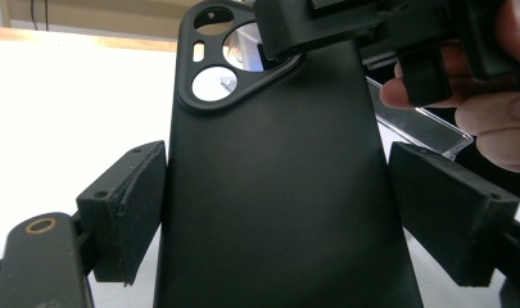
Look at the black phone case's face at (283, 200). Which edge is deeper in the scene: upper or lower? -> Upper
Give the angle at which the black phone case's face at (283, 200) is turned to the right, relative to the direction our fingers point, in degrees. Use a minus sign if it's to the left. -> -3
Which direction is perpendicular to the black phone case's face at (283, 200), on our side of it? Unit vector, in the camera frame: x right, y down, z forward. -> x=0.00, y=-0.31, z=-0.95
